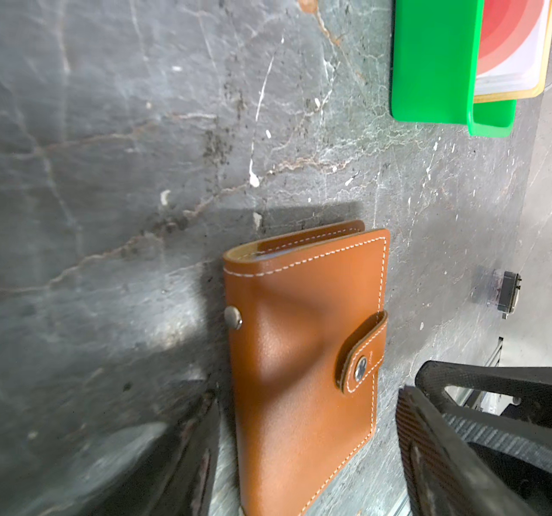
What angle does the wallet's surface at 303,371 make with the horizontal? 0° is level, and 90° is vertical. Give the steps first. Normal (right, down, forward): x=0.63, y=0.22, z=-0.75
Up: x=0.65, y=0.19, z=-0.74
Result: 2°
